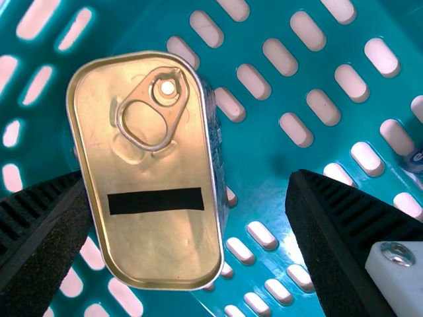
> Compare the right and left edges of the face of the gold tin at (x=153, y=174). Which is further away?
the left edge
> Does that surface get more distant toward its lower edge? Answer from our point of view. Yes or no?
yes
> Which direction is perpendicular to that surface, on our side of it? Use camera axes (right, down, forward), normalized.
[-0.11, 0.18, -0.98]
